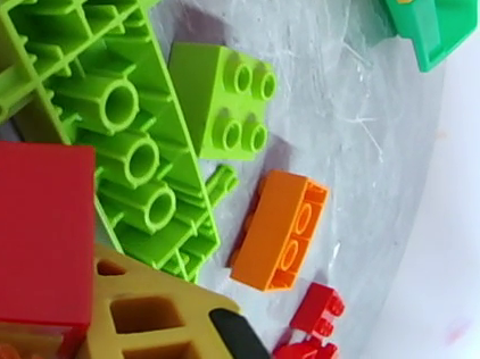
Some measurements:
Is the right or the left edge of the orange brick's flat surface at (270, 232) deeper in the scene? The left edge.
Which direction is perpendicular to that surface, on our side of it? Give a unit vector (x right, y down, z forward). [-0.48, -0.20, -0.85]
